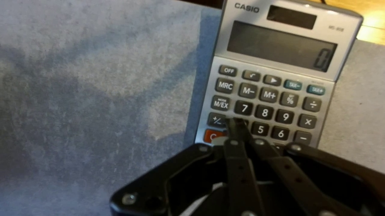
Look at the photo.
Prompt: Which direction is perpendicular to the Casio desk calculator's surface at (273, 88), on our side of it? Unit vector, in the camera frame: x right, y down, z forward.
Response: (0.02, 0.11, -0.99)

